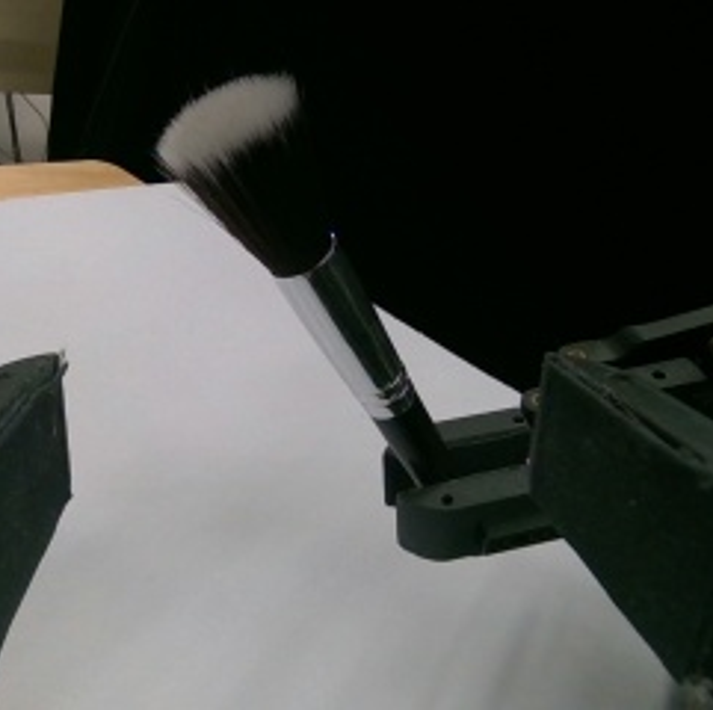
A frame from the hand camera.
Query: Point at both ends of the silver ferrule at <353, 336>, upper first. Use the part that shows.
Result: <307, 260> and <399, 413>
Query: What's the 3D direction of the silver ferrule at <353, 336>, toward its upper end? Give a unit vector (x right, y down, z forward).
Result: [-0.37, -0.62, -0.69]
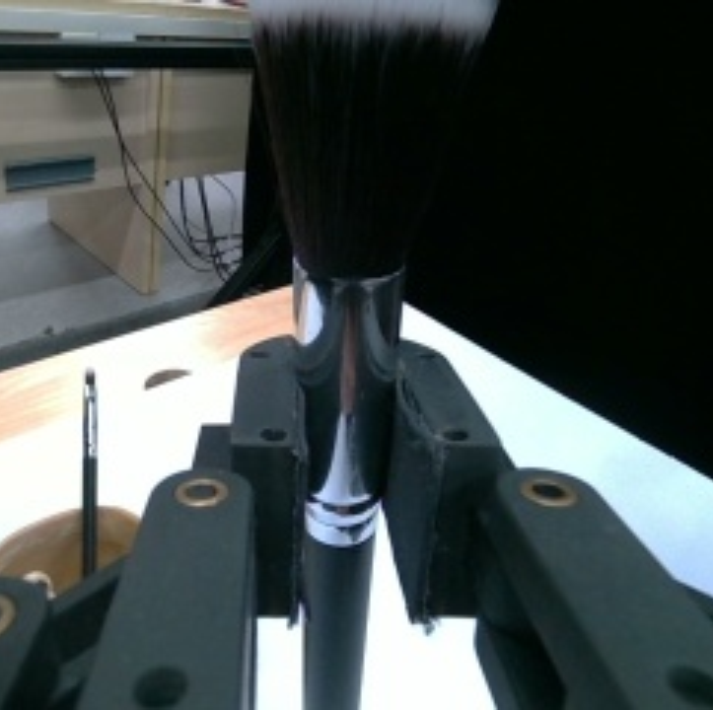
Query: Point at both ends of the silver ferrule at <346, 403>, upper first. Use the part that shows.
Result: <343, 264> and <348, 545>
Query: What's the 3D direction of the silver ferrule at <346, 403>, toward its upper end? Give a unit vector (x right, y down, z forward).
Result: [-0.01, -0.91, -0.42]
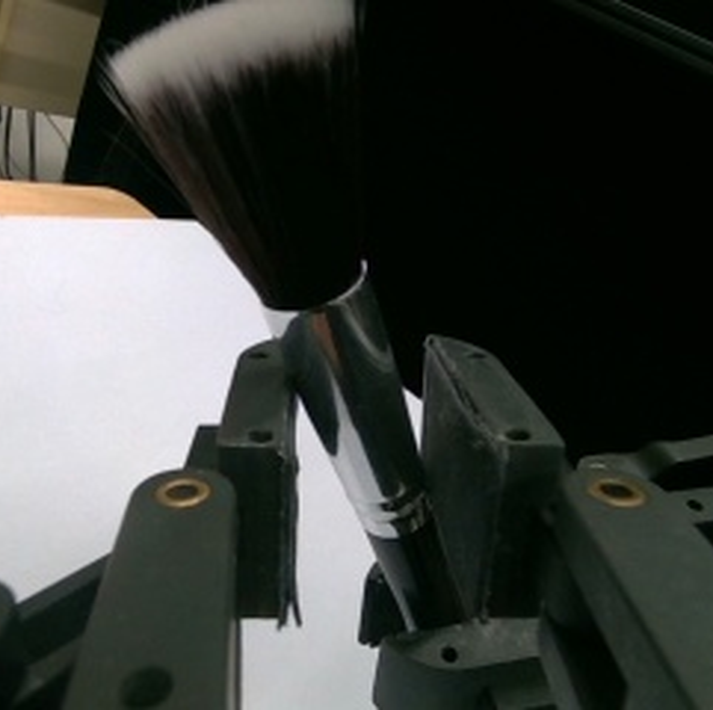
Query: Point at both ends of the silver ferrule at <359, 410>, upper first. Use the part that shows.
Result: <313, 292> and <407, 533>
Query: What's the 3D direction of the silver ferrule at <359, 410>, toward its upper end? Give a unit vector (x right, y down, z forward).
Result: [-0.25, -0.70, -0.67]
